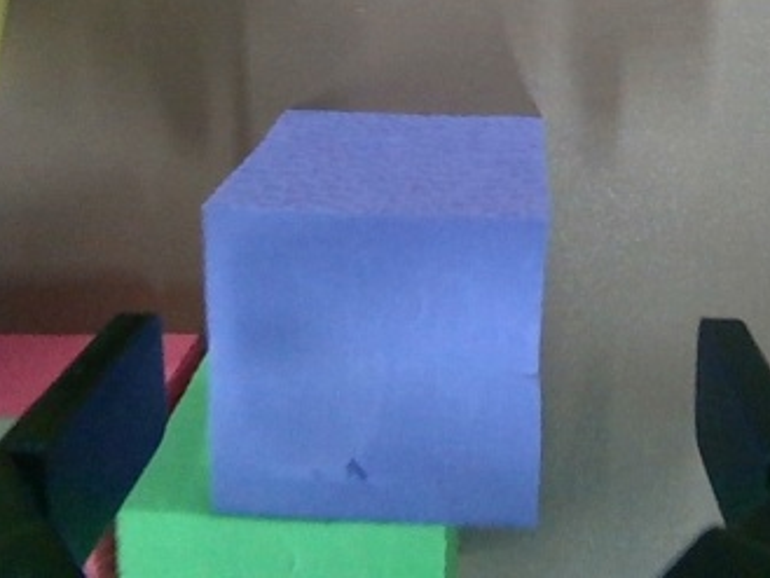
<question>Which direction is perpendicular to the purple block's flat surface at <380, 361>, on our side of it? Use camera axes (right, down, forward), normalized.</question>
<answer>(-0.09, 0.39, -0.92)</answer>
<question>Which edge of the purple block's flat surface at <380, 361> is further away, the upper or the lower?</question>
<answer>lower</answer>
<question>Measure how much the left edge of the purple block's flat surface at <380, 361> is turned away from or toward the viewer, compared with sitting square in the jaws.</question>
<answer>toward by 1 degree</answer>
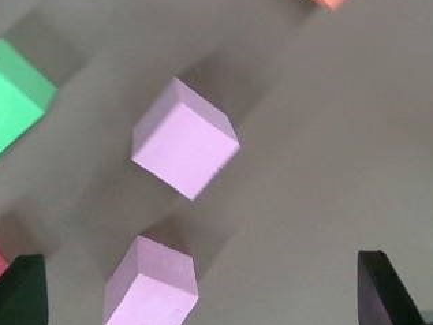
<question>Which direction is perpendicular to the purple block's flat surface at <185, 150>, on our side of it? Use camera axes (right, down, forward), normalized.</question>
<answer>(0.11, 0.45, -0.89)</answer>
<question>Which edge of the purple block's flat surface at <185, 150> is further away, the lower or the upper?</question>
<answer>lower</answer>
